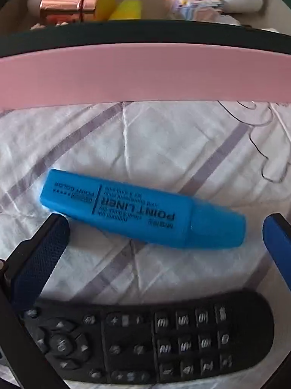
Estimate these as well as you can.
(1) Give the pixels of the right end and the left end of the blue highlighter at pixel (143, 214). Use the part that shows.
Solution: (245, 233) and (43, 185)
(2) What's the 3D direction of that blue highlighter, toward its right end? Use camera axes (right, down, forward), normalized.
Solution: [0.97, 0.22, -0.07]
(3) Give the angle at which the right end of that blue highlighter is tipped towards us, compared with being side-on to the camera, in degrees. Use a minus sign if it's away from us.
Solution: 4
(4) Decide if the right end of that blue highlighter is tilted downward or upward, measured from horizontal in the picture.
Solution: downward
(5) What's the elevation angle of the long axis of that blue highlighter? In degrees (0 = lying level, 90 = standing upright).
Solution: 1°
